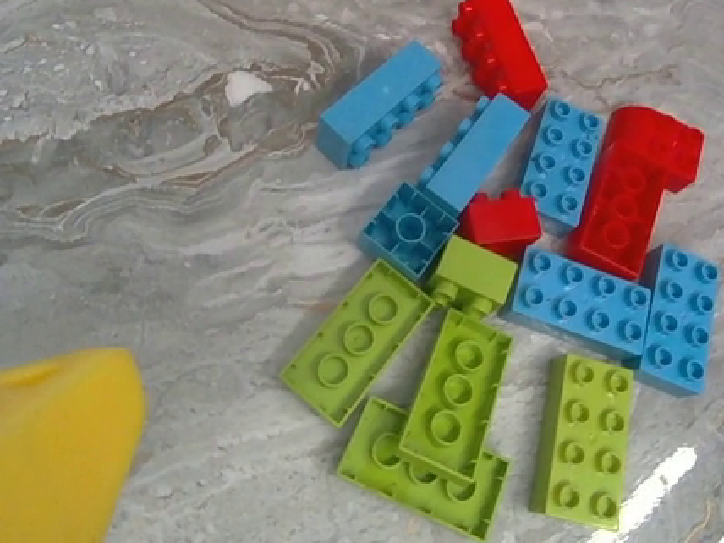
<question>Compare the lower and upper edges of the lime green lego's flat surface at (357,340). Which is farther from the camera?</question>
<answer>Upper</answer>
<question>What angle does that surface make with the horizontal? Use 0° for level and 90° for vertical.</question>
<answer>1 degree</answer>
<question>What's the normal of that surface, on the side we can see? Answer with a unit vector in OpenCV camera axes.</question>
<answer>x=0.10, y=-0.24, z=-0.96</answer>
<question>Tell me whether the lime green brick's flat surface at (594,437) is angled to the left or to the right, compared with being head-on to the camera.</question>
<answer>Right</answer>
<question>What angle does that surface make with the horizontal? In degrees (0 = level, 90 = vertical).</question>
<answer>1 degree</answer>
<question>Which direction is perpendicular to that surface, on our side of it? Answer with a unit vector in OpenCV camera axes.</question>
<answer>x=0.10, y=-0.25, z=-0.96</answer>
